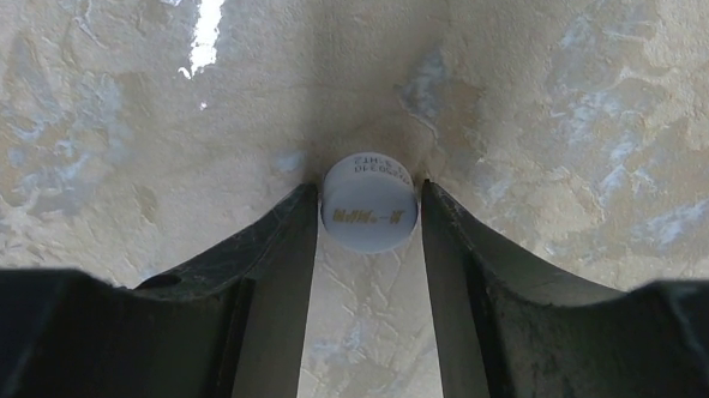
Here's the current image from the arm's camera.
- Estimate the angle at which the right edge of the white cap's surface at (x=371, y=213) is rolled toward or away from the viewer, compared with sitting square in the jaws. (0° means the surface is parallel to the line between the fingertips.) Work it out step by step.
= Normal (right, down, forward): [0.01, 0.52, -0.85]
Line between the fingertips: [1.00, 0.00, -0.04]
Result: Away by 2°.
